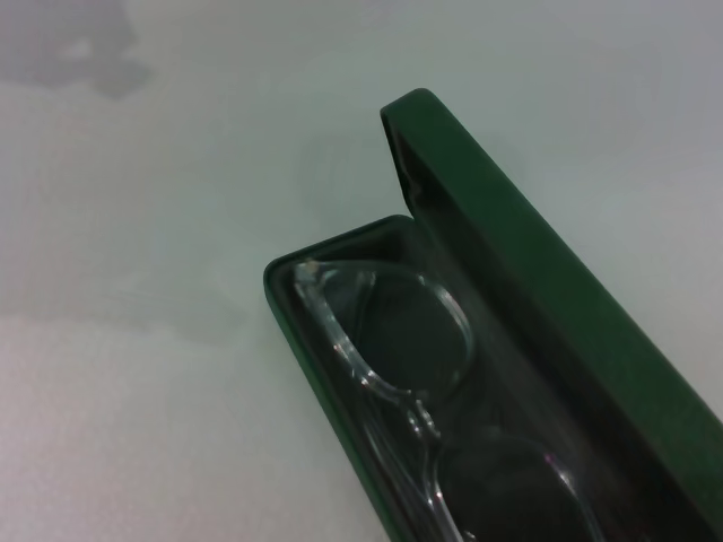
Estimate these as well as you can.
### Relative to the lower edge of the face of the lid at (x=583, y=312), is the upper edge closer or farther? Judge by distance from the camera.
Farther

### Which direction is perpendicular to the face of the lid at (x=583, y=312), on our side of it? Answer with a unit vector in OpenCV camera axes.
(-0.27, -0.37, -0.89)

